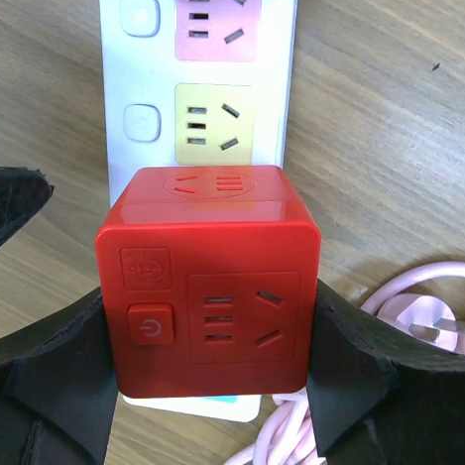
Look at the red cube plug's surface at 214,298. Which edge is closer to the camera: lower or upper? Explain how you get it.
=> Normal (right, down, forward): [0.06, 0.35, -0.94]
Result: Upper
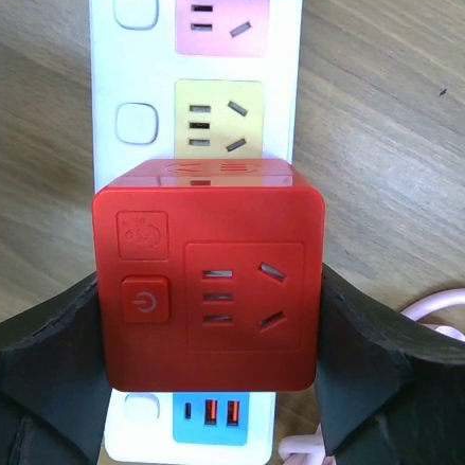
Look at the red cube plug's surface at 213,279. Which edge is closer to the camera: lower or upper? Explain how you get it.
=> Normal (right, down, forward): [0.03, 0.28, -0.96]
Result: Upper
